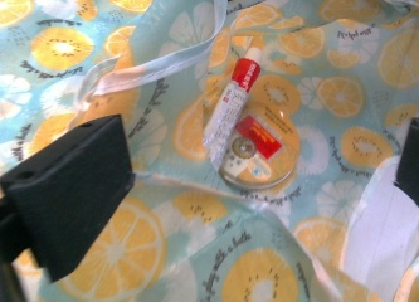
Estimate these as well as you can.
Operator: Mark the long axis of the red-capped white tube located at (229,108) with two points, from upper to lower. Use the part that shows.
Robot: (256,49) and (204,164)
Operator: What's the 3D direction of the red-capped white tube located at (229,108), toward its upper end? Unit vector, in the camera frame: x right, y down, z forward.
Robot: x=0.39, y=-0.87, z=0.31
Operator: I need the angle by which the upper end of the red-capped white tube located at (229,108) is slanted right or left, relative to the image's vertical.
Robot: 24 degrees right
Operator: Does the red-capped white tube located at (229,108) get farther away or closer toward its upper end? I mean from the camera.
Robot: farther away
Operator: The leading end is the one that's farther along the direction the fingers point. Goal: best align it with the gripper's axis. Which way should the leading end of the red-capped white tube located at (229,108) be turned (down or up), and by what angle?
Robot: turn it 50 degrees down
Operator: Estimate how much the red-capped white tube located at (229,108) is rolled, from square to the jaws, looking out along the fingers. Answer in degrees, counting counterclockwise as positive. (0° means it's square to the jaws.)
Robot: -25
